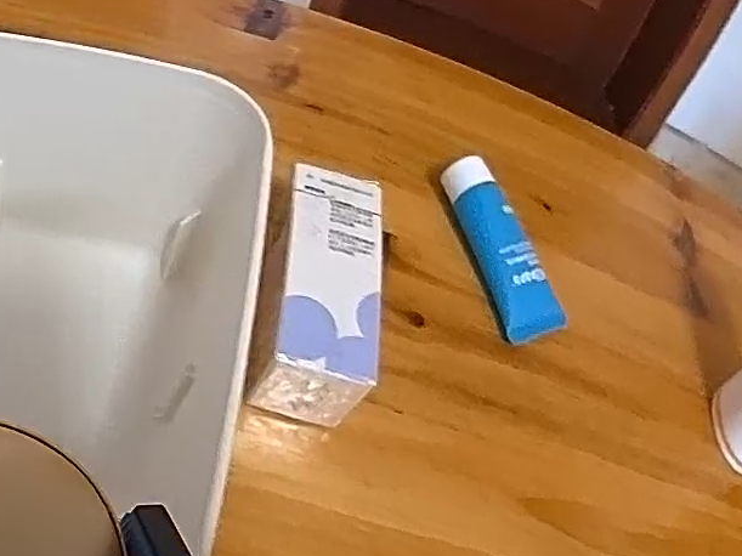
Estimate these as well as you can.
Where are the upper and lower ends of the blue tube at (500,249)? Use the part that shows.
(457,161) and (538,340)
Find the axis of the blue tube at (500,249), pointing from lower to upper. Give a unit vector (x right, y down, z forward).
[-0.39, -0.89, 0.25]
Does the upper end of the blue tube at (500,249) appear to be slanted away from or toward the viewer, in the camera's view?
away
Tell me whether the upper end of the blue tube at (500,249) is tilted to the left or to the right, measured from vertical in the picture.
left
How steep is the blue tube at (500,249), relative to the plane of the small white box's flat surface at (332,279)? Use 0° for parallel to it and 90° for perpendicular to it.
8 degrees
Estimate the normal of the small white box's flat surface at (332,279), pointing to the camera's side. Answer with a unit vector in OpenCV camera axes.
[0.39, -0.55, -0.74]
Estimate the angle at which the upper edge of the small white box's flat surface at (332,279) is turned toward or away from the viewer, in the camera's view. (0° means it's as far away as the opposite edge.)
away by 36 degrees
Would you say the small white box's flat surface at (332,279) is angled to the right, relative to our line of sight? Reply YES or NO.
YES
